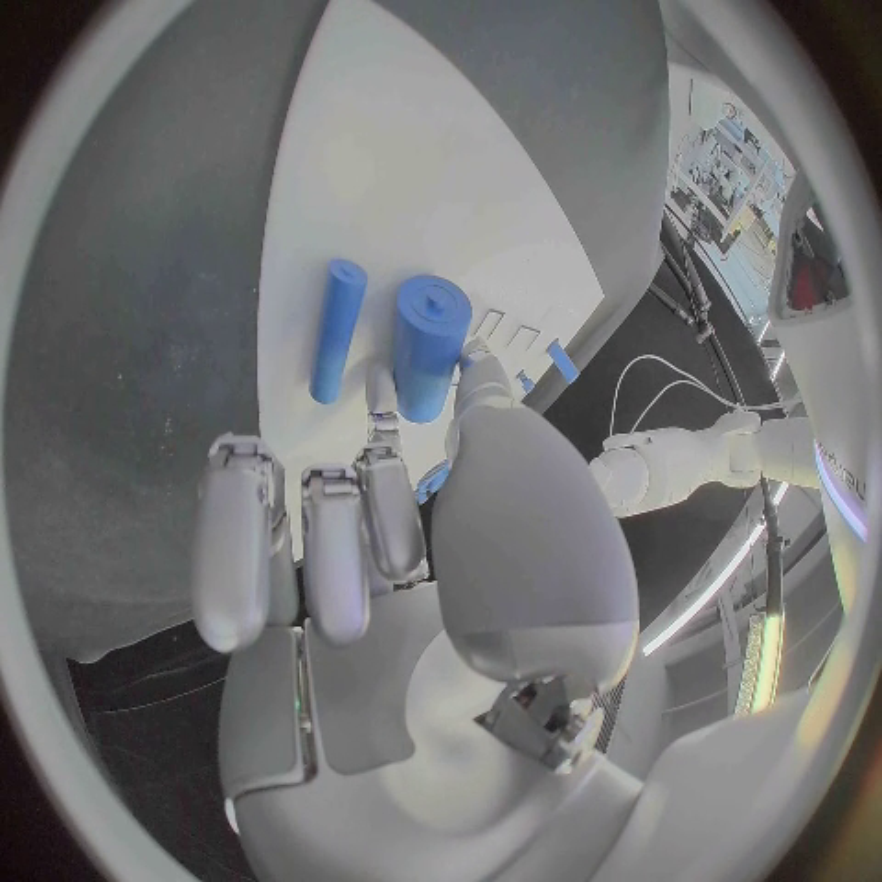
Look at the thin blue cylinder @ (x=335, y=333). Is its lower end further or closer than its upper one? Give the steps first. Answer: Ends: lower (x=322, y=403); upper (x=352, y=262)
Axis, upper to lower (right, down, forward): (-0.46, 0.61, 0.64)
Result: further
